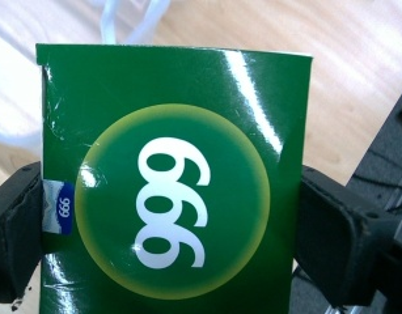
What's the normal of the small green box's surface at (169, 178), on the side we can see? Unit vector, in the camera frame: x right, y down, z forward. [0.20, 0.10, -0.98]
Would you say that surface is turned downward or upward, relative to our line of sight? Downward.
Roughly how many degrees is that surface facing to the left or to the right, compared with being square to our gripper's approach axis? 2 degrees to the left.
